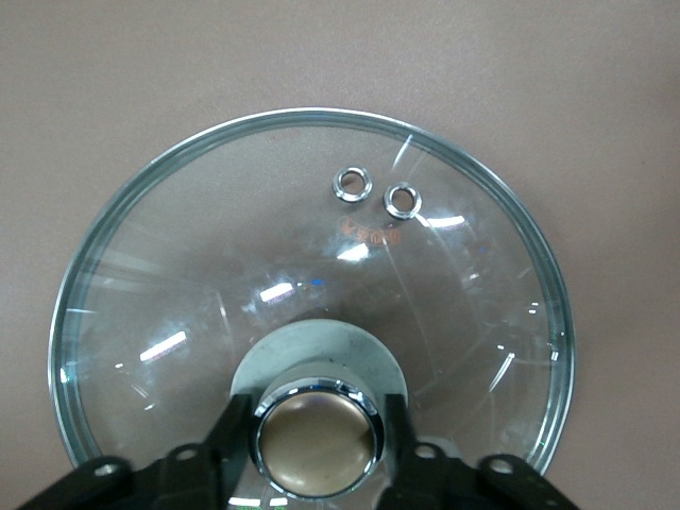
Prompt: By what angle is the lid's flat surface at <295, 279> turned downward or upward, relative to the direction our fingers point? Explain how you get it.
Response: Normal (right, down, forward): (0.03, 0.13, -0.99)
Fingers: (0.01, -0.08, 1.00)
Result: down by 3 deg

